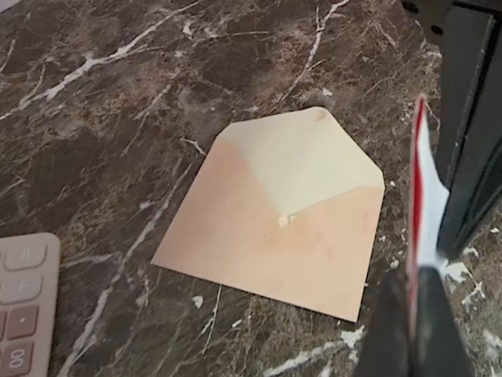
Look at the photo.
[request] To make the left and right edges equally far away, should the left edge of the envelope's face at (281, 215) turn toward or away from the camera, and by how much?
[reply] turn it 2° away from the camera
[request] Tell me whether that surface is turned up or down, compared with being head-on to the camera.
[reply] up
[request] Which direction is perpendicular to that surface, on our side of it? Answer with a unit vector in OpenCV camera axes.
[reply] [0.00, -0.55, -0.84]
